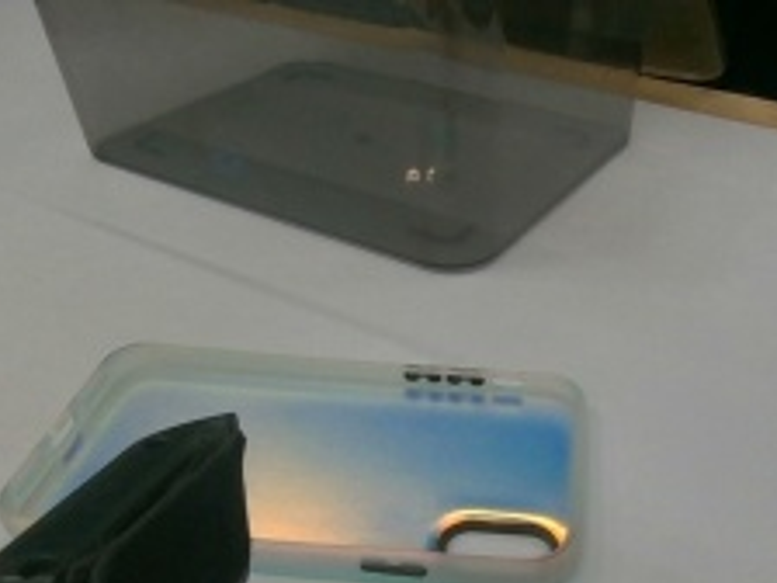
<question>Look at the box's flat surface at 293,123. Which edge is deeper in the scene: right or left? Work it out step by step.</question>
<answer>Normal (right, down, forward): x=-0.59, y=0.46, z=-0.66
Result: The left edge</answer>
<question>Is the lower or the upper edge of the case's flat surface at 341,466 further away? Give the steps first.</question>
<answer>Normal (right, down, forward): x=-0.08, y=-0.84, z=-0.54
Result: The upper edge</answer>
